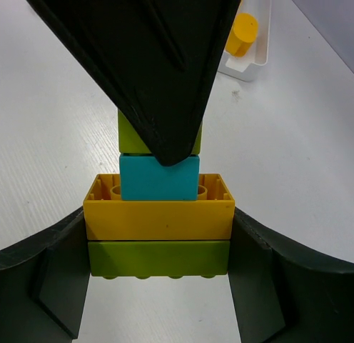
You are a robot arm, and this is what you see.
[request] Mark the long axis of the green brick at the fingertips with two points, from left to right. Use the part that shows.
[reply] (x=88, y=259) and (x=230, y=258)
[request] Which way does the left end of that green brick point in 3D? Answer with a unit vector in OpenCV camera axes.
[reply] (-1.00, 0.00, -0.09)
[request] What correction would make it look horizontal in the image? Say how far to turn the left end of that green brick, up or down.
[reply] 0 deg
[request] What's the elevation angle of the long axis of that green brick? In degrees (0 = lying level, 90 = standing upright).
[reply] 12 deg
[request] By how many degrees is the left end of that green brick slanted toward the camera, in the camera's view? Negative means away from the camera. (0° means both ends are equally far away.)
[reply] 2
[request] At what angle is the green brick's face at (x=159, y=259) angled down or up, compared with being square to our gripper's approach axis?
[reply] 25 deg up
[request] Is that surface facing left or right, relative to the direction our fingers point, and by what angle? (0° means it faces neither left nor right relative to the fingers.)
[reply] 2 deg right
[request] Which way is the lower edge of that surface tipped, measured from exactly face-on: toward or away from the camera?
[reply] away from the camera
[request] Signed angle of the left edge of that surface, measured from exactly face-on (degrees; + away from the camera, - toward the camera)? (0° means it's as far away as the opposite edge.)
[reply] -2
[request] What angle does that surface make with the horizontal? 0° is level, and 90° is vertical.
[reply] 47 deg
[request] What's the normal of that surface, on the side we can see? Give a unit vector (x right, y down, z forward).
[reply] (0.08, 0.41, -0.91)
